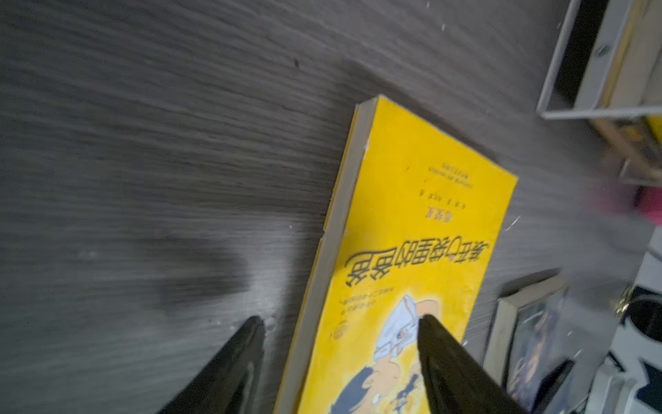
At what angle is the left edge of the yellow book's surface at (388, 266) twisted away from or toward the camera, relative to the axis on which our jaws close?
29° toward the camera.
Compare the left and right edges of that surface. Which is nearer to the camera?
The left edge.
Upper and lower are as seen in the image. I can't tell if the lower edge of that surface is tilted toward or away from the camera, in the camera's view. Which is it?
Away from the camera.
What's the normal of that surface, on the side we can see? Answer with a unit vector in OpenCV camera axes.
(0.46, 0.25, -0.85)
